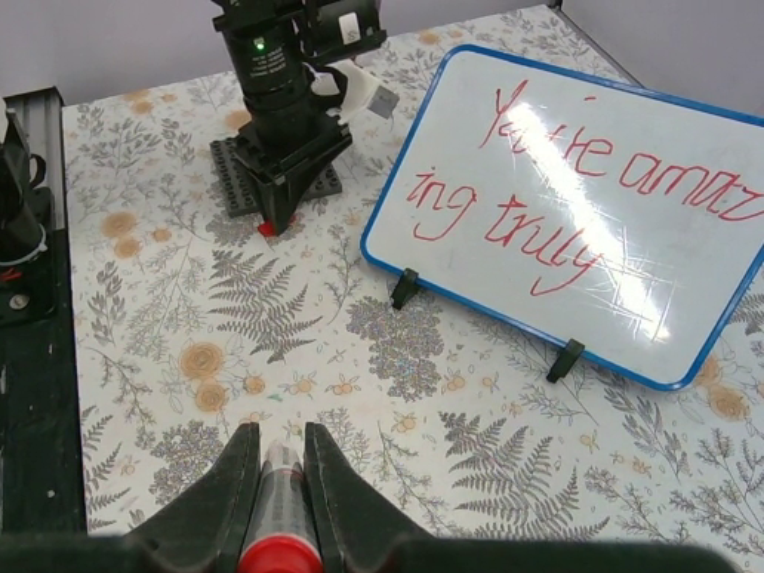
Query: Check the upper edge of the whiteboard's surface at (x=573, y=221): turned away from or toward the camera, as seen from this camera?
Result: Away
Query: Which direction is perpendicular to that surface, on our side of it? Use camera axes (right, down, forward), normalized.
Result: x=-0.28, y=-0.13, z=-0.95
